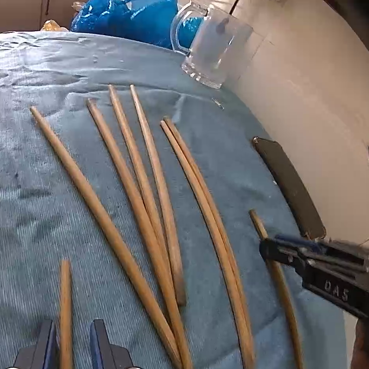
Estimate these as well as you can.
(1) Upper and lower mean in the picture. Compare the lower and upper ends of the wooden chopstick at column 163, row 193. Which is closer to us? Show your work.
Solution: Ends: upper column 130, row 85; lower column 181, row 305
Axis, lower to upper (right, down, forward): (-0.22, -0.80, 0.57)
Result: Lower
